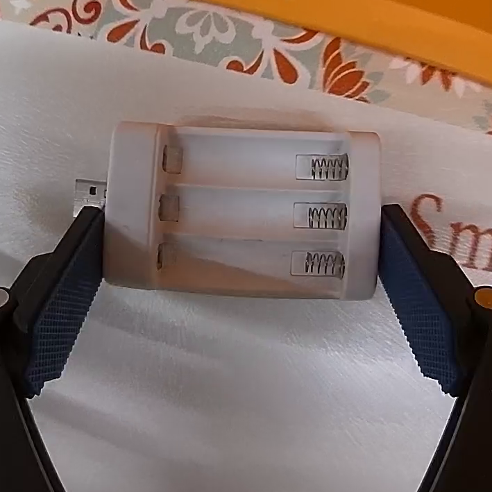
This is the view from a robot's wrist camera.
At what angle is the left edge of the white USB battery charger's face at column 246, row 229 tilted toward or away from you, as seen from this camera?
3° away
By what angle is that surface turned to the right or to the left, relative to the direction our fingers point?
5° left
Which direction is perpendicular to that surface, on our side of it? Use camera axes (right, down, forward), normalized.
(-0.05, 0.04, -1.00)
